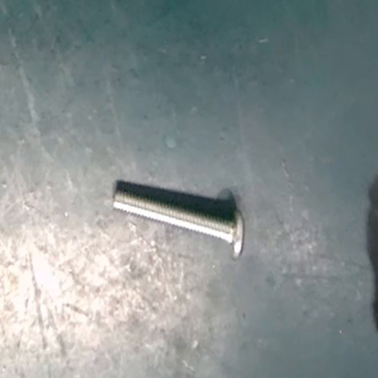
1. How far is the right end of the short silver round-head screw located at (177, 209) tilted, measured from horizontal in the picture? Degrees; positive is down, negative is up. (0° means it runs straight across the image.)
13
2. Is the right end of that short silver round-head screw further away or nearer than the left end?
further away
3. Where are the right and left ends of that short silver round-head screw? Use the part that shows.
(245, 224) and (112, 194)
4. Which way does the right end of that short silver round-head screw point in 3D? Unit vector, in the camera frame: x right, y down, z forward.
(0.97, 0.14, 0.17)
